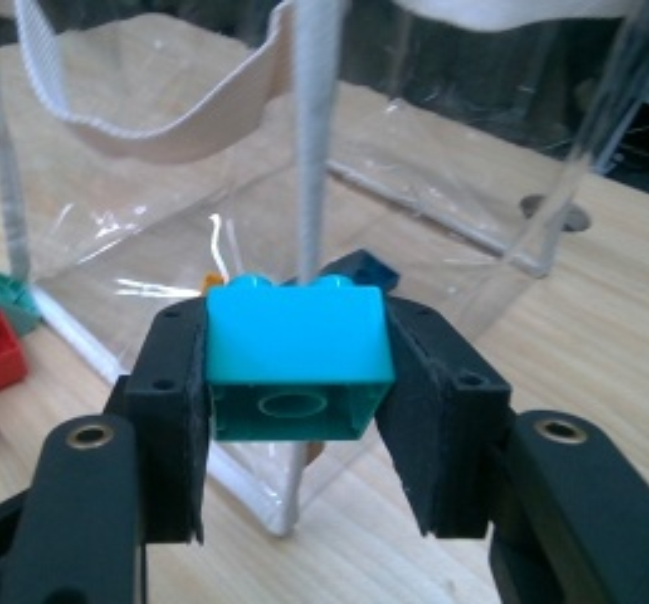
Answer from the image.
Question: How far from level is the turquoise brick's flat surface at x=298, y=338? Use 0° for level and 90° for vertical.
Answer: 17 degrees

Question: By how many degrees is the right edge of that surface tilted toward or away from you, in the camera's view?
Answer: Away by 2 degrees

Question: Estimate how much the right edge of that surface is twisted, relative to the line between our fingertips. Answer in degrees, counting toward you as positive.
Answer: 3

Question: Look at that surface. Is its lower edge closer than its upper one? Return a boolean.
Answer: True

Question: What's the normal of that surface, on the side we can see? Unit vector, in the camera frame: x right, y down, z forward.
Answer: (0.08, -0.50, -0.86)

